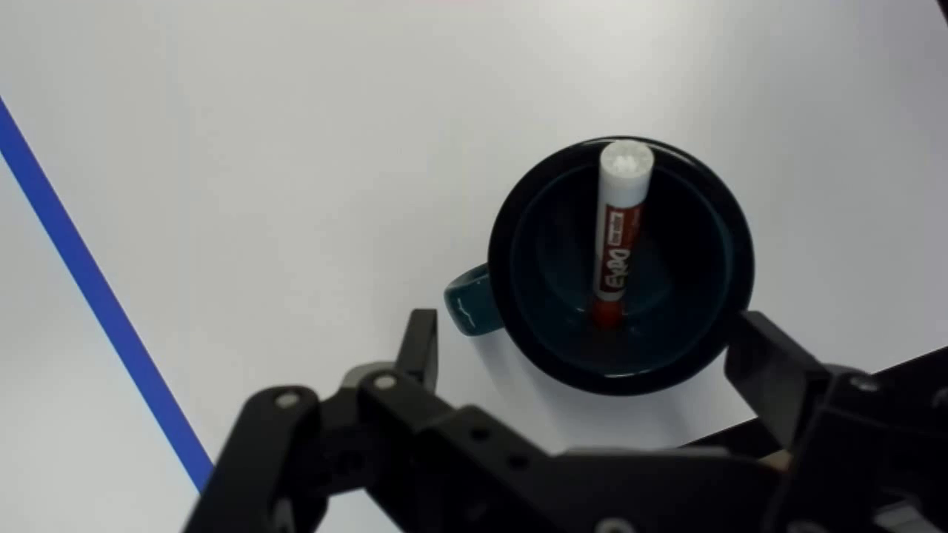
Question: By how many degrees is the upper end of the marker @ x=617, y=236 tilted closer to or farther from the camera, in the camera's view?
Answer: 55 degrees closer

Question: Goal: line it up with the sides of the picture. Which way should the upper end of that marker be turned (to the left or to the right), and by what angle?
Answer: turn it 7 degrees left

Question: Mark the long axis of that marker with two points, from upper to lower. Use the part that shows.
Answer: x=629, y=140 and x=605, y=328

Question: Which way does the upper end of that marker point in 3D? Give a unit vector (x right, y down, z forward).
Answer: x=-0.14, y=-0.56, z=-0.82

